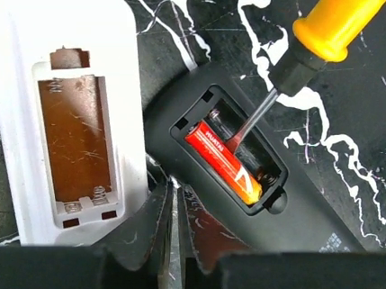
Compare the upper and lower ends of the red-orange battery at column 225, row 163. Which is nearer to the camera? The upper end
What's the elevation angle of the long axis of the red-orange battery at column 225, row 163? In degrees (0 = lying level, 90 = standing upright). 3°
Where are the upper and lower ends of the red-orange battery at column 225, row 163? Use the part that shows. column 193, row 127 and column 258, row 200
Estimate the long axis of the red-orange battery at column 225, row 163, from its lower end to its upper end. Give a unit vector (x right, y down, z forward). x=-0.63, y=-0.68, z=-0.38
